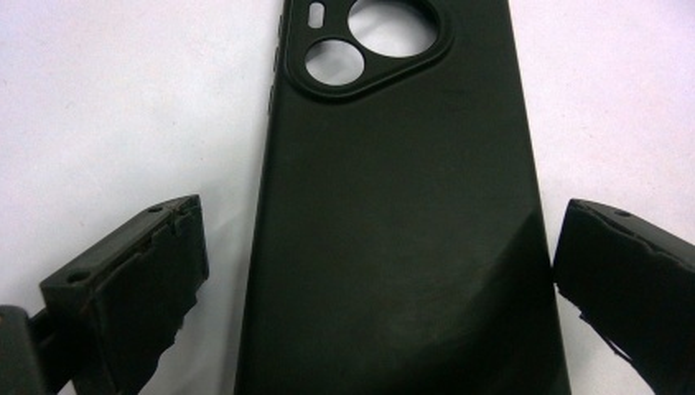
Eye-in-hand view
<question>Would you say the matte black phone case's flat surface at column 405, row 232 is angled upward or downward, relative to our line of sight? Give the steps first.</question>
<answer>Normal (right, down, forward): (0.10, -0.30, -0.95)
Result: Up.</answer>
